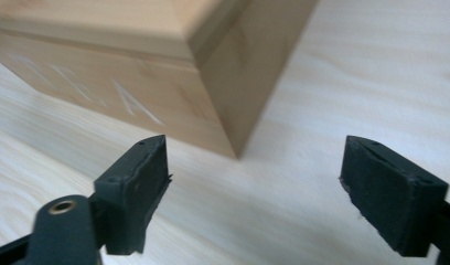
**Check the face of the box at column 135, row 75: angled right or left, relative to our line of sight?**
Left.

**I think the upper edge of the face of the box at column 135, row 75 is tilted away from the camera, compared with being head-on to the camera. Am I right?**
No.

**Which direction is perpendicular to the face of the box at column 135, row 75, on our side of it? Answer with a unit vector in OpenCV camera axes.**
x=-0.45, y=0.78, z=-0.43

